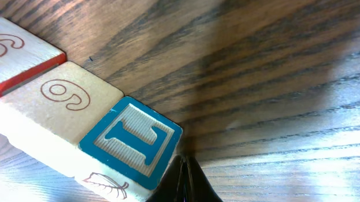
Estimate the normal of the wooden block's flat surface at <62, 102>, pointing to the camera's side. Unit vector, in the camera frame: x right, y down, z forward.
[0.37, -0.62, -0.69]
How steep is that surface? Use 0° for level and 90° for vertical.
88°
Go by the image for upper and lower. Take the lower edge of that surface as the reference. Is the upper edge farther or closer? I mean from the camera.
farther
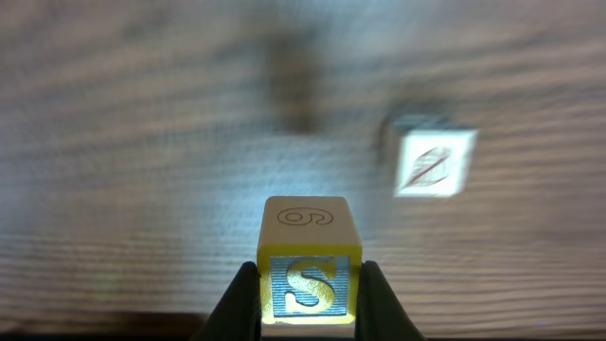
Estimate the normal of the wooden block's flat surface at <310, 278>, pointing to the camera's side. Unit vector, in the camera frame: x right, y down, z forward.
[0.03, 0.29, -0.96]
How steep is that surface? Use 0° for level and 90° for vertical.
6°
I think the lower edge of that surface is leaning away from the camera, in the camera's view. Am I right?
yes
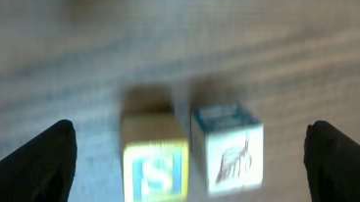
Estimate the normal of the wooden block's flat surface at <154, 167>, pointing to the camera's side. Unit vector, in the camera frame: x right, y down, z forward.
[0.18, 0.37, -0.91]
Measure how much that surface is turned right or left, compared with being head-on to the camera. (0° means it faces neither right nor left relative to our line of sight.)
8° right
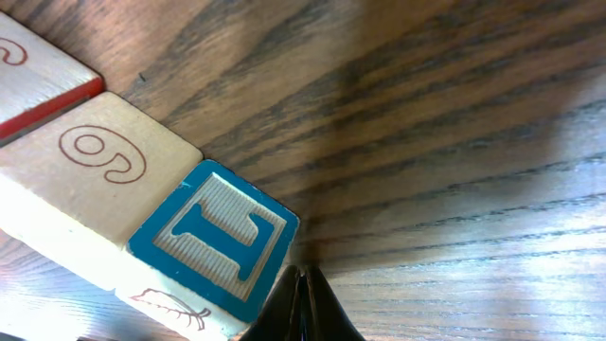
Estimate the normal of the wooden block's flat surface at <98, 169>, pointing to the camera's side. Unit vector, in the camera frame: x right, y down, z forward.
[0.48, -0.57, -0.66]
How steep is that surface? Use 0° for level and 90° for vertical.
89°
